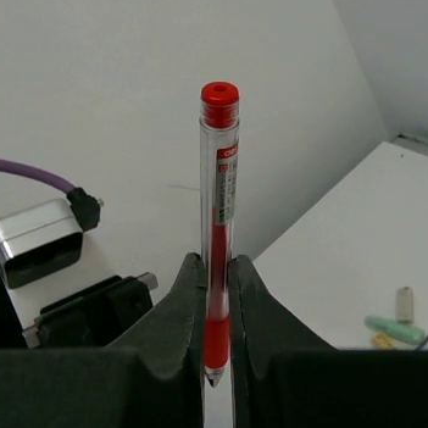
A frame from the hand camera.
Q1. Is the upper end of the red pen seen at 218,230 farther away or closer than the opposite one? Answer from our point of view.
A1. closer

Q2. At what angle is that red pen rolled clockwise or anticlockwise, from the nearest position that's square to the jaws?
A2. clockwise by 1 deg

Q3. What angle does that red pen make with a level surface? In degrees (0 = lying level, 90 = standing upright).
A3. 59 deg

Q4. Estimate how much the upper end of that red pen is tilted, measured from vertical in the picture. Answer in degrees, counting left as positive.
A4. -1

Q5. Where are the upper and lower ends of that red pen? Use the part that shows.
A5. 220,82 and 216,385

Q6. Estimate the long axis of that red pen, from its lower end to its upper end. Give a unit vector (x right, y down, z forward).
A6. x=0.01, y=-0.77, z=-0.64

